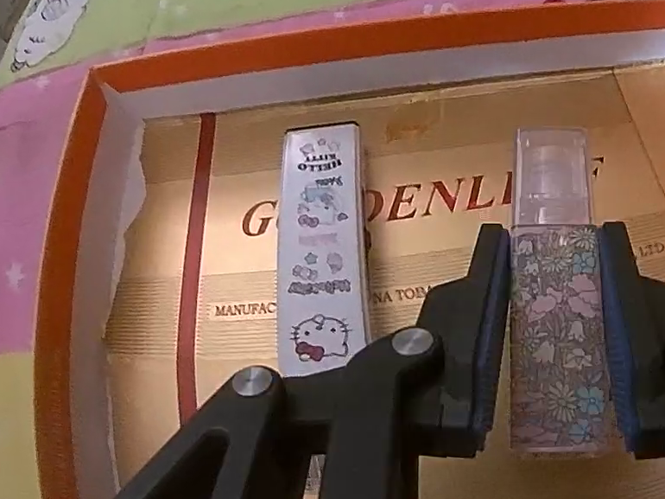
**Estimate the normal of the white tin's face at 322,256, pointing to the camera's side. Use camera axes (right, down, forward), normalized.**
(-0.23, -0.43, -0.88)

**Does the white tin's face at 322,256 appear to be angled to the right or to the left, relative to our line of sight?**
left

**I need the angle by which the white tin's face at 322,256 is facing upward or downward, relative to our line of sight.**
up by 25 degrees

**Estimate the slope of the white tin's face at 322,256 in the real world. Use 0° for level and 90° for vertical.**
3 degrees

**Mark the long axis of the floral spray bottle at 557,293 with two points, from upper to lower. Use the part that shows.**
552,127 and 562,457

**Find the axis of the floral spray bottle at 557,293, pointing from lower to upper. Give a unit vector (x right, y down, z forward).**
(0.17, -0.93, 0.33)

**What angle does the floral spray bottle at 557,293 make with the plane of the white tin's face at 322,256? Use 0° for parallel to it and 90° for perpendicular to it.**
4 degrees

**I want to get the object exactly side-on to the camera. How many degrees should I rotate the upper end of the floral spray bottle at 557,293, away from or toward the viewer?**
turn it toward the viewer by 19 degrees

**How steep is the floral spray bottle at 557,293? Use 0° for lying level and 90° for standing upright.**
1 degree

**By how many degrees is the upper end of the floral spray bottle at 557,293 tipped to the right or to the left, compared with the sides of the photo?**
left by 2 degrees

